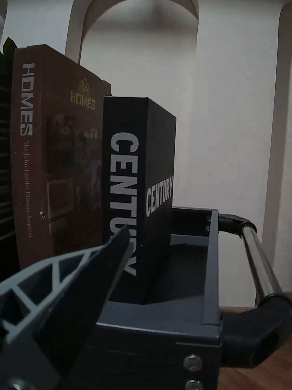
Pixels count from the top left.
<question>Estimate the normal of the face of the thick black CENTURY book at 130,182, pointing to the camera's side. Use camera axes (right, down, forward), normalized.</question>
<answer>(-0.29, 0.18, -0.94)</answer>
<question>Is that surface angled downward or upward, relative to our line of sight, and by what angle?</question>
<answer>downward by 8°</answer>
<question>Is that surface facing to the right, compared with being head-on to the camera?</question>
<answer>no</answer>
